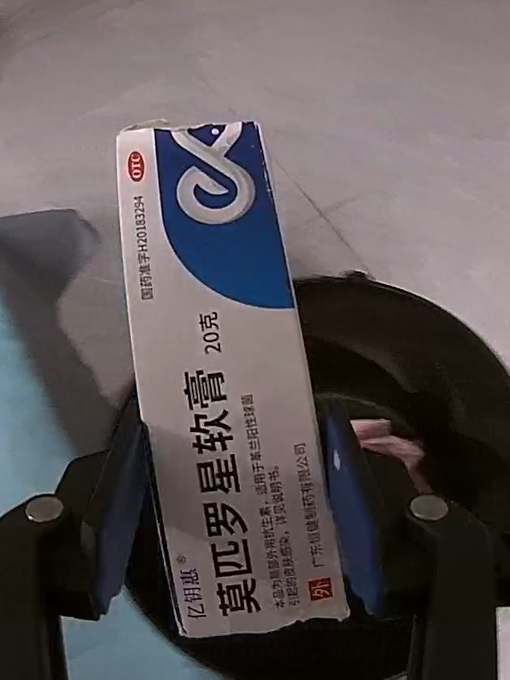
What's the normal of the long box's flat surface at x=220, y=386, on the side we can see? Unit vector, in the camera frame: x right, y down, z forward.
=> x=0.05, y=-0.17, z=-0.98
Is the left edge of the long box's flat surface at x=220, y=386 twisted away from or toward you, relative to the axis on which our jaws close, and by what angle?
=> 1 degree toward me
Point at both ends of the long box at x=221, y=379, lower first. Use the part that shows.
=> x=270, y=635 and x=178, y=120
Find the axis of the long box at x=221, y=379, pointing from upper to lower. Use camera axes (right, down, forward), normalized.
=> x=0.18, y=0.97, z=-0.16
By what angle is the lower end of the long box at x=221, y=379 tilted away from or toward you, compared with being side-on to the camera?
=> 8 degrees toward me
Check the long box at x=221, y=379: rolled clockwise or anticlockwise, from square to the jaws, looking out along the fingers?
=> anticlockwise
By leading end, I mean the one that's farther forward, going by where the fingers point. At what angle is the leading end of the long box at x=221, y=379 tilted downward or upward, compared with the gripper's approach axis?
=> 60 degrees upward
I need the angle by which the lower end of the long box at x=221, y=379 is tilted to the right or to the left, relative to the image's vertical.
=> 10 degrees to the right
